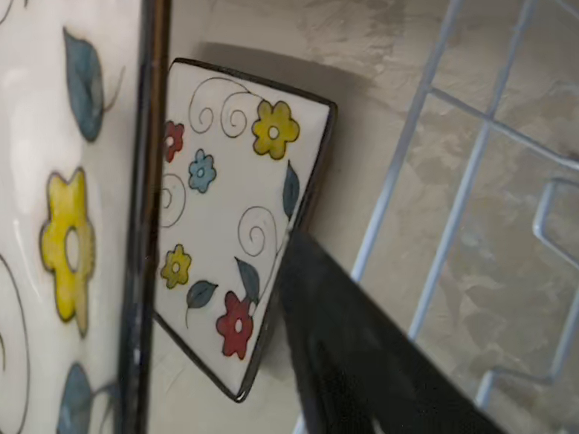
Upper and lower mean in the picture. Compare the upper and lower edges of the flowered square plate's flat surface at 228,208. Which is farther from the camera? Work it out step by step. Normal (right, down, forward): [-0.56, -0.19, -0.80]
Result: The upper edge
